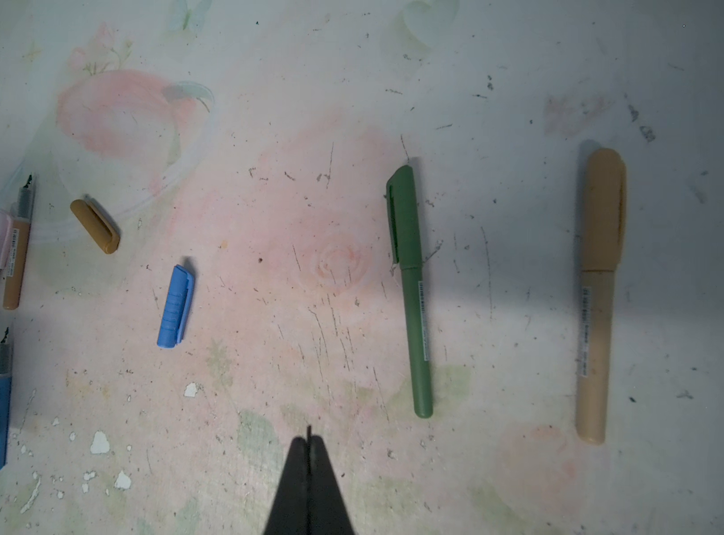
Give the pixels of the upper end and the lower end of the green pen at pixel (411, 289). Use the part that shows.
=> (398, 167) and (425, 418)
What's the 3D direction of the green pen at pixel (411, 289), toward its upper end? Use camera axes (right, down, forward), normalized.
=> (-0.10, -0.99, 0.13)
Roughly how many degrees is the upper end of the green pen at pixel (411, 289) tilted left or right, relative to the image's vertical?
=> 6 degrees left
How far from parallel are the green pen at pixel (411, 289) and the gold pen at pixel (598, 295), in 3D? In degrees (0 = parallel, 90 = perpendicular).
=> 11 degrees
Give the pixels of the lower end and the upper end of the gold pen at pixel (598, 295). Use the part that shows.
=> (588, 441) and (608, 147)
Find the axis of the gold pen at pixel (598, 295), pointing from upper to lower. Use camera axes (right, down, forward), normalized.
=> (-0.09, 0.99, -0.09)
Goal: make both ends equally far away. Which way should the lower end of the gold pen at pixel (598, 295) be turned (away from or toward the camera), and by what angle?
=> turn it 4 degrees away from the camera
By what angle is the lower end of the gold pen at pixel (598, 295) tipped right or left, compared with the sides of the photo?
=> 4 degrees left
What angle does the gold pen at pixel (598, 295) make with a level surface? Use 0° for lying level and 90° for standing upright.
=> 1 degree
